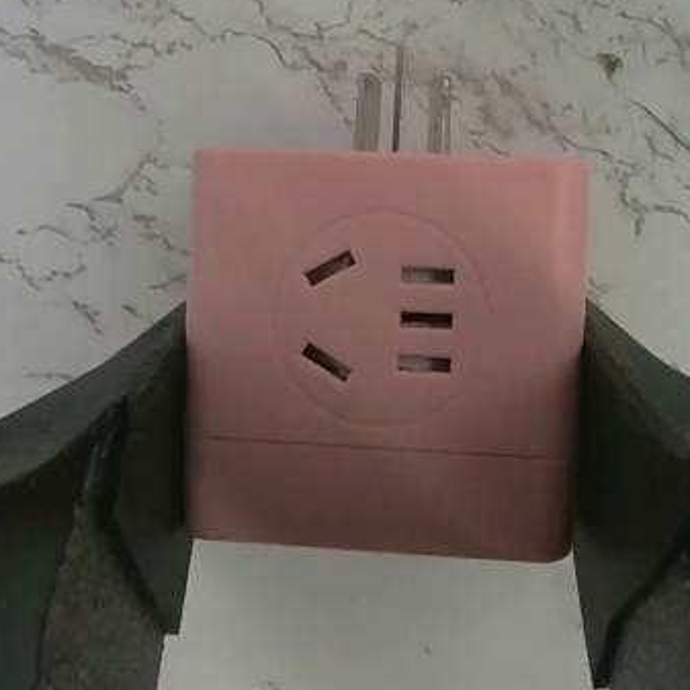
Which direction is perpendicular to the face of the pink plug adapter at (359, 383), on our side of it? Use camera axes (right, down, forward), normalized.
[-0.13, 0.15, -0.98]

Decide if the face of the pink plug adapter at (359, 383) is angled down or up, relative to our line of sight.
Down.

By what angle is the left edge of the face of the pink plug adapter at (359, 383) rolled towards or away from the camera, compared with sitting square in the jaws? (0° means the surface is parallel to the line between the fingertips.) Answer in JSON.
{"direction": "away", "degrees": 4}

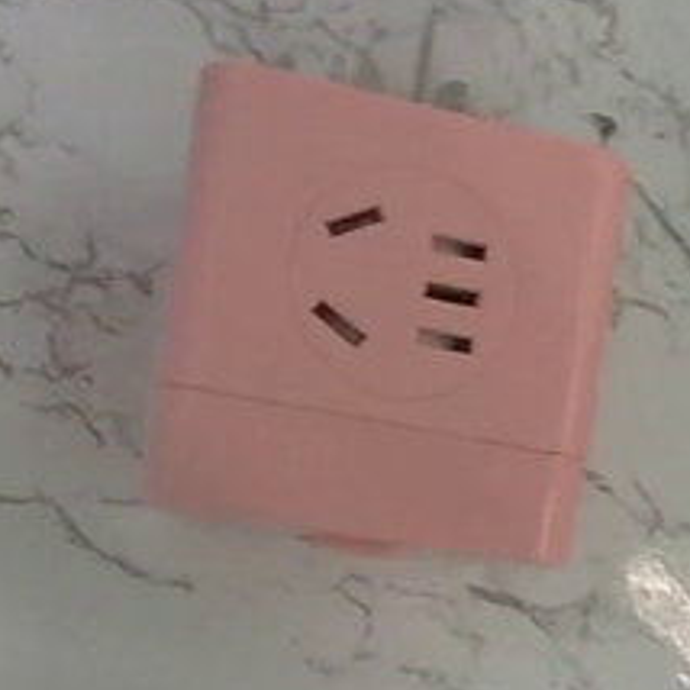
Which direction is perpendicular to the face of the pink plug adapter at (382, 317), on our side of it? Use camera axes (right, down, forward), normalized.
[0.09, -0.15, -0.98]

